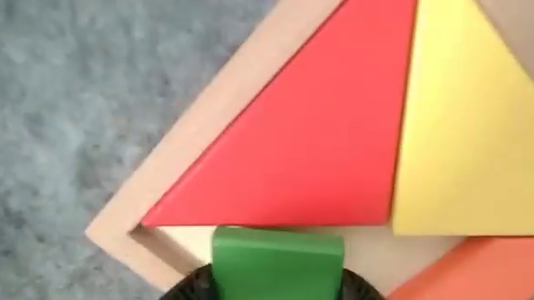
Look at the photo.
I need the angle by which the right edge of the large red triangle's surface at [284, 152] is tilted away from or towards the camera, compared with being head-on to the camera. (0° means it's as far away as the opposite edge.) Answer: 1 deg towards
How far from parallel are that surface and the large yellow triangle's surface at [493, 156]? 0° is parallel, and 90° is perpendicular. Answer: 2 deg
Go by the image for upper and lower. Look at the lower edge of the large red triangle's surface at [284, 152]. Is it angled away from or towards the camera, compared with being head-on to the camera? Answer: away
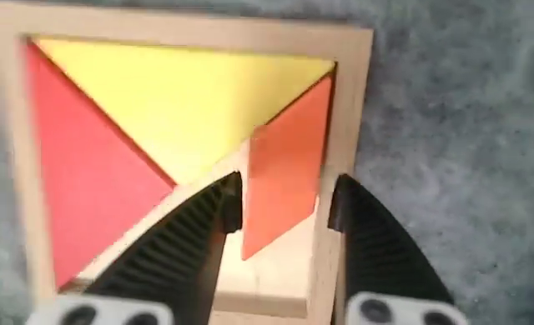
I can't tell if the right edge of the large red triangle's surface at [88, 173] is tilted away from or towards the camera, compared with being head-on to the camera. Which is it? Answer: towards
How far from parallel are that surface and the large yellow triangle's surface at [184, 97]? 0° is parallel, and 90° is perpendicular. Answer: 1 deg
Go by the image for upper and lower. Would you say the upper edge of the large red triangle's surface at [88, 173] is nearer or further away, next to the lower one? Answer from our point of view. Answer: nearer
